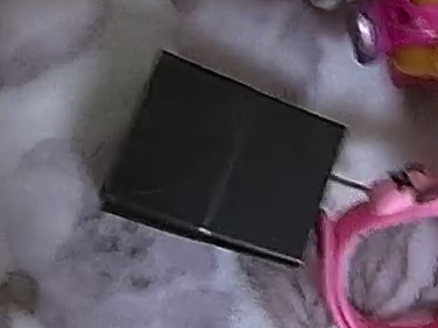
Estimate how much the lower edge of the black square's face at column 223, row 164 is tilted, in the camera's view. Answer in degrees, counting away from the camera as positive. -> -3
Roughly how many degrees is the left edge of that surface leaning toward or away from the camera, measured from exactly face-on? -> toward by 6°
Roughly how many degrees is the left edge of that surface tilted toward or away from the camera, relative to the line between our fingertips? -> toward by 1°
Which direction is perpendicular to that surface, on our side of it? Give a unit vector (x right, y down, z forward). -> (0.09, -0.05, -0.99)
